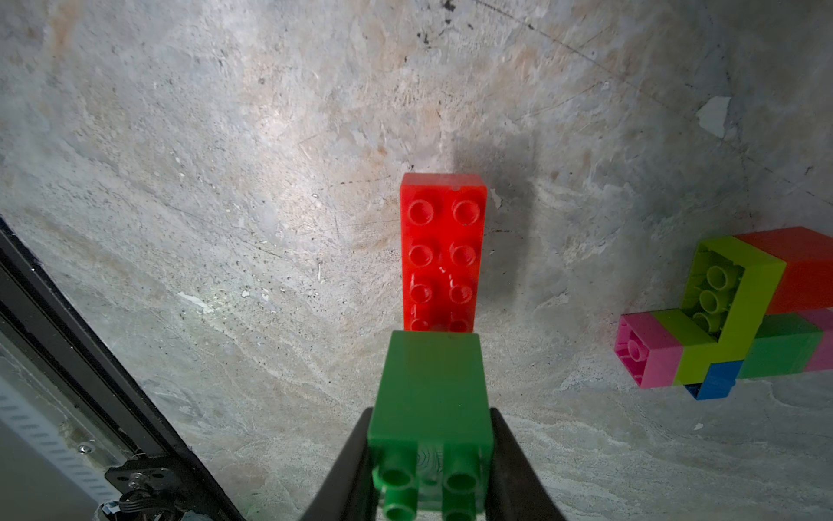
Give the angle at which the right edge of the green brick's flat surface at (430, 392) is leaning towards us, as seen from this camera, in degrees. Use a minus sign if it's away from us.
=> -3
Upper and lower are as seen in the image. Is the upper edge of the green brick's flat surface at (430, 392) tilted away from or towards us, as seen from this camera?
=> away from us
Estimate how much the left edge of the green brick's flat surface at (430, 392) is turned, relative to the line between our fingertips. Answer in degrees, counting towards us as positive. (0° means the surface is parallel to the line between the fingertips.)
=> 1
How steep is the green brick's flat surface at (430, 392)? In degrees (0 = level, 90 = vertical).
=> 89°
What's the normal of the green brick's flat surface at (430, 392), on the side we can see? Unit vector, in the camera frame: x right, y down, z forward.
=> [0.01, -0.87, -0.49]
